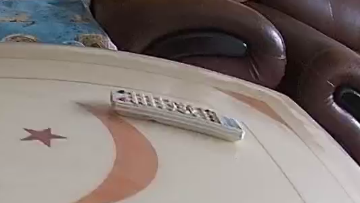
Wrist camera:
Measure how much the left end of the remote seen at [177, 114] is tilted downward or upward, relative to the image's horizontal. 14° upward.
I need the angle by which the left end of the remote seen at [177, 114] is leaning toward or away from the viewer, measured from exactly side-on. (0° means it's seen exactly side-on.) 12° toward the viewer.
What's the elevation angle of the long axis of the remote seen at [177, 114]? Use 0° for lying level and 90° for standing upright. 0°.
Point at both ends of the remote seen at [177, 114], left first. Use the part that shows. [109, 100] and [243, 134]
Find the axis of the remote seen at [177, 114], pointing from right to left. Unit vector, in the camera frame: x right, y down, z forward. x=-0.95, y=-0.21, z=-0.21
